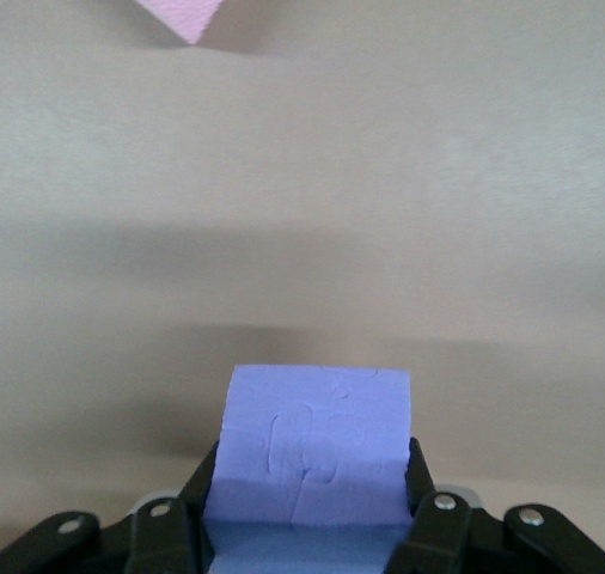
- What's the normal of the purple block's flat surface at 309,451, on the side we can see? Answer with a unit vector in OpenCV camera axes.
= [-0.04, -0.79, -0.62]
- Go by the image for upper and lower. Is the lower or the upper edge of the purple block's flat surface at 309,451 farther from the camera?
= Upper
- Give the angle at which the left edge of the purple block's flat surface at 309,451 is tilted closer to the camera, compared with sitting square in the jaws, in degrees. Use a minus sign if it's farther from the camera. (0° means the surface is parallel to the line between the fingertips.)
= 1
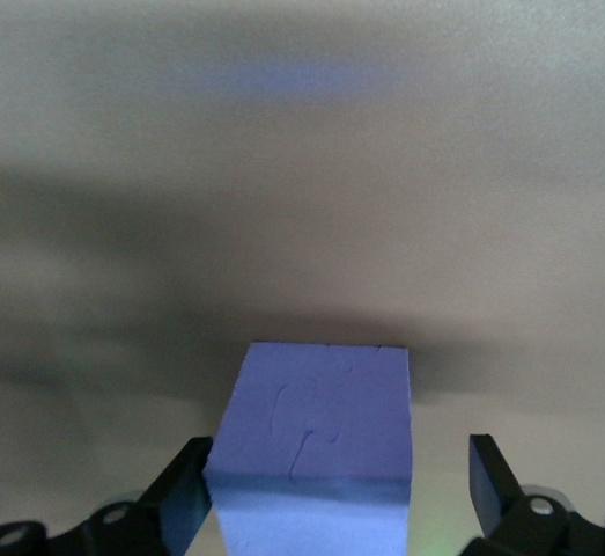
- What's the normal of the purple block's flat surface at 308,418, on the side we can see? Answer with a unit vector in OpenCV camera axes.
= [-0.06, -0.86, -0.50]
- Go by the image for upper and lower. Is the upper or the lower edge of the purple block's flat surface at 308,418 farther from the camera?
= Upper
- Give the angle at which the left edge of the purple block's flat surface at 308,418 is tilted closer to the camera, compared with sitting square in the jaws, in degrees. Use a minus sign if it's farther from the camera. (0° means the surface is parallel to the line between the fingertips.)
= 2
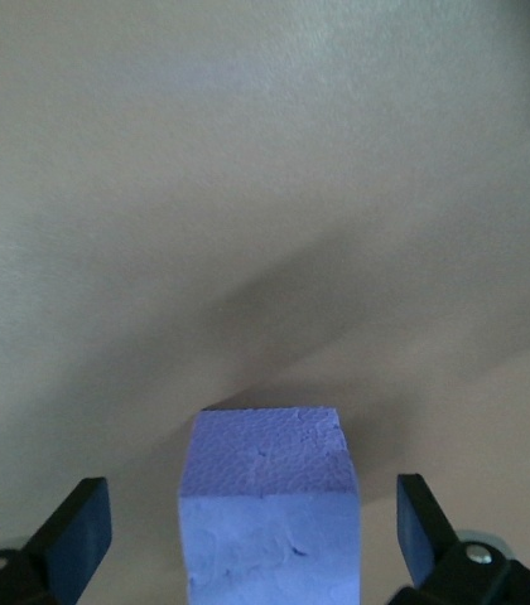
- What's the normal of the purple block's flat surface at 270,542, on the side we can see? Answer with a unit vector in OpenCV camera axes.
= [-0.02, 0.18, -0.98]
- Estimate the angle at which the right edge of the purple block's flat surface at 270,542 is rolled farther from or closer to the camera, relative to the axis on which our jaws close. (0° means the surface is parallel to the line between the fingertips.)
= 1° farther
